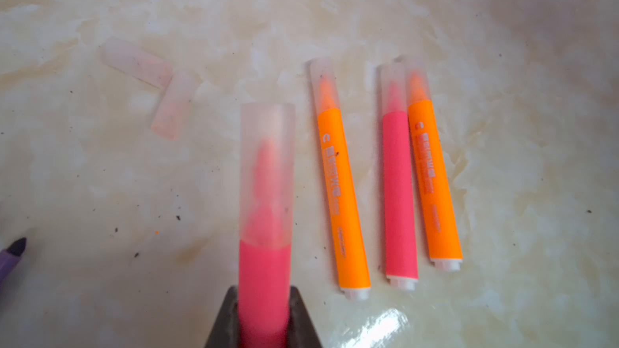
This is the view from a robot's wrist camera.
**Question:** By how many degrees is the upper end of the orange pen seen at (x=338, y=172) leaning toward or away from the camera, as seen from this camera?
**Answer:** 17 degrees away.

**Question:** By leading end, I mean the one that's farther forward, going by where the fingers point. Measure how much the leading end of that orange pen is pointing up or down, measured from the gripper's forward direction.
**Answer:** 43 degrees up.

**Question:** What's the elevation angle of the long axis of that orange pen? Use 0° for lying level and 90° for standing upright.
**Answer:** 1 degree.

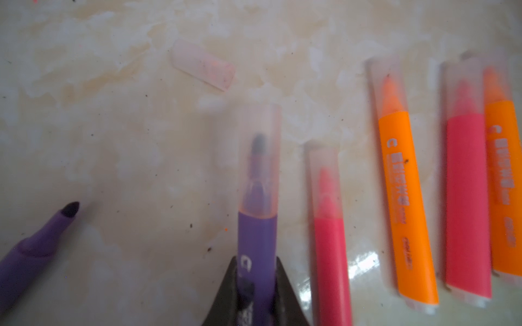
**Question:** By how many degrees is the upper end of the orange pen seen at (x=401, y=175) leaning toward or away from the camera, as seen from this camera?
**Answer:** 9 degrees away.

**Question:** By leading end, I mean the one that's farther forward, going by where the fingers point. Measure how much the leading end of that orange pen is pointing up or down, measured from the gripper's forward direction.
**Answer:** 51 degrees up.

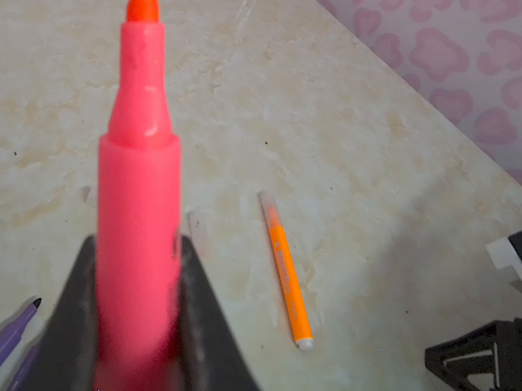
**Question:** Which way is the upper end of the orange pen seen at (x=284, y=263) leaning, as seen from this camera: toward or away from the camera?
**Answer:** Away.

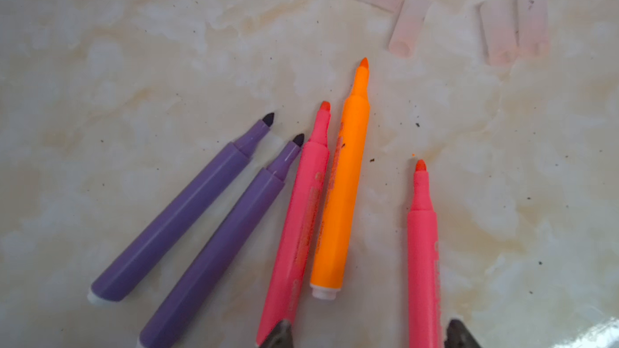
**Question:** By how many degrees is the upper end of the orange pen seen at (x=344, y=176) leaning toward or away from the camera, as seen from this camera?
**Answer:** 15 degrees away.

